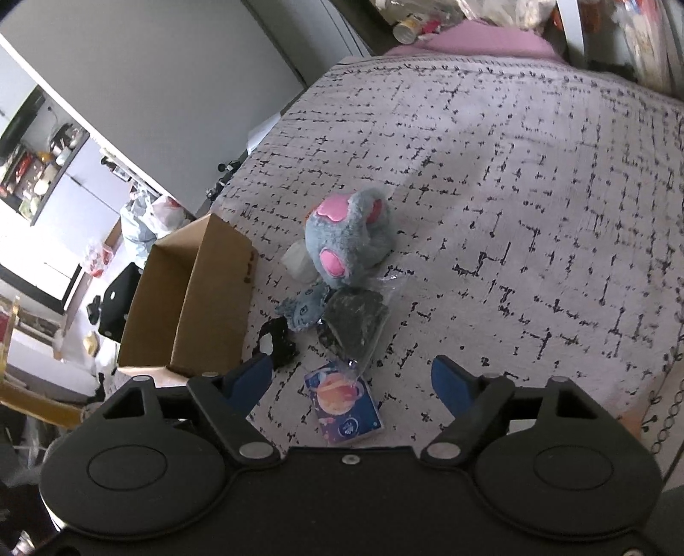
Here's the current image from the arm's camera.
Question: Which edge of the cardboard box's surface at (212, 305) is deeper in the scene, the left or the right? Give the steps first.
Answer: Normal (right, down, forward): x=0.87, y=-0.21, z=-0.44
Result: right

